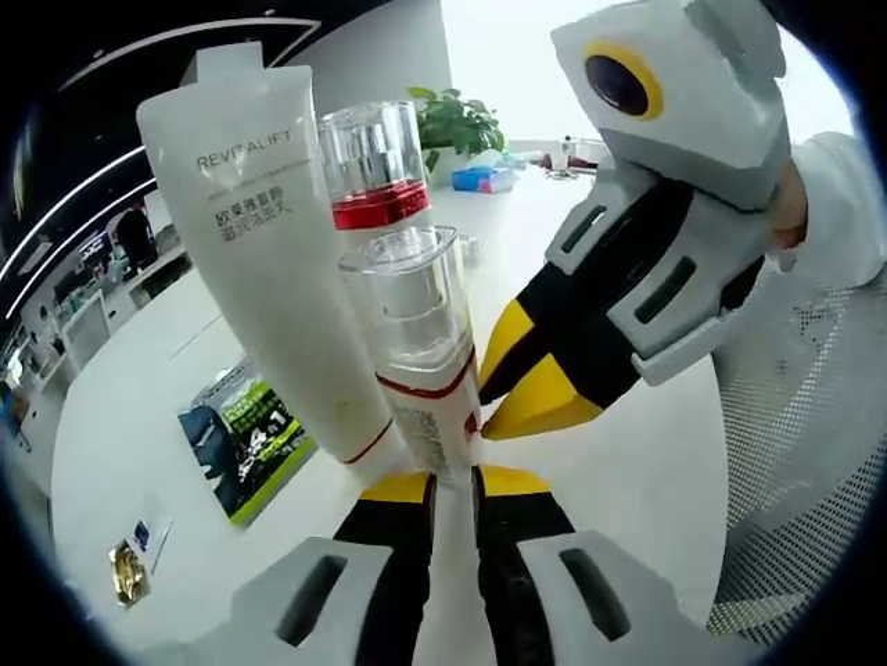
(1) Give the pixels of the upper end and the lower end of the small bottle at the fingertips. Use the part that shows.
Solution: (x=398, y=229) and (x=451, y=479)
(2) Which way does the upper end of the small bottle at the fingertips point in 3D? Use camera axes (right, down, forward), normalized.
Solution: (-0.13, -0.83, -0.54)
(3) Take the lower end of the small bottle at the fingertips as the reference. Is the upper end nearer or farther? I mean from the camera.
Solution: nearer
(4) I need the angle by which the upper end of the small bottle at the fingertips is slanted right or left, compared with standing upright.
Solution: 1° right
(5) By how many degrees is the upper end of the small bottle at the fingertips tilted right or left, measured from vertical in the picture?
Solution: 12° left
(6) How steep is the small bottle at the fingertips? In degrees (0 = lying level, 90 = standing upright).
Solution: 85°
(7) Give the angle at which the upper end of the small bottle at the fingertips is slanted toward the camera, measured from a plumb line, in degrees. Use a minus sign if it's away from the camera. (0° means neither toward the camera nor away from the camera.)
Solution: -5
